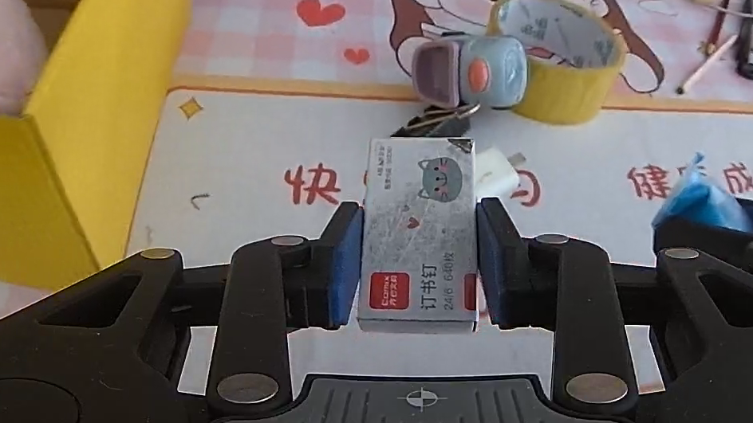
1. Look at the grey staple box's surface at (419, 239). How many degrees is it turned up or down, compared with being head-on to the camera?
26° up
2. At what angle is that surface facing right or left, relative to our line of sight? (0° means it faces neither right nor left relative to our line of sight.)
0°
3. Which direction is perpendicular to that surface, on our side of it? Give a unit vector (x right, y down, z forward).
(-0.07, -0.49, -0.87)
